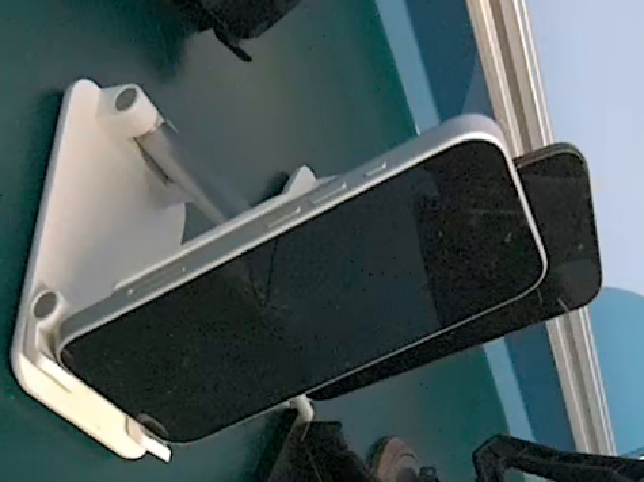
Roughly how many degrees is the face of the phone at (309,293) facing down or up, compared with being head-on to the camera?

46 degrees down.

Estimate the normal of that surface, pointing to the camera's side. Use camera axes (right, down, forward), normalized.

(0.14, 0.68, -0.72)

